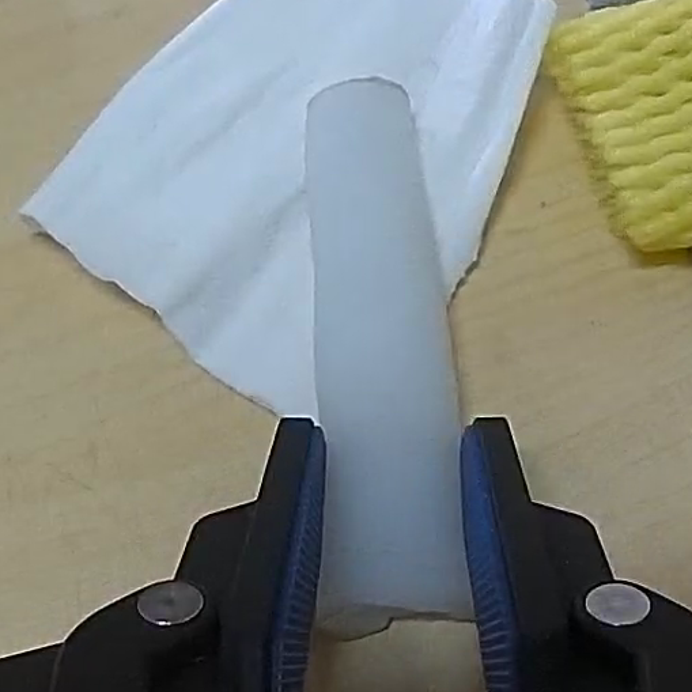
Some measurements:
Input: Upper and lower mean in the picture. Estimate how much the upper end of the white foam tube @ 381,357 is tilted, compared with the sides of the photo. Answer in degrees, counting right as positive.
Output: -3
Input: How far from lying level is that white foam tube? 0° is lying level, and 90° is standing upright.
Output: 5°.
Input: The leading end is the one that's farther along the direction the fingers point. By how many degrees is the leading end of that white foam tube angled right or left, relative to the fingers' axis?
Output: Left by 4°.
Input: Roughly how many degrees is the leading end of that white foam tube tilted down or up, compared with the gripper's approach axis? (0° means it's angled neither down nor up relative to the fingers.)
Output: Up by 37°.
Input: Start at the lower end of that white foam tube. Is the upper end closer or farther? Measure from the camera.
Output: Farther.
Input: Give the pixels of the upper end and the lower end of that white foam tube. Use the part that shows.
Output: 367,79 and 397,633
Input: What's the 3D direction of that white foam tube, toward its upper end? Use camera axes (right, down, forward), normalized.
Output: [-0.02, -0.86, 0.50]
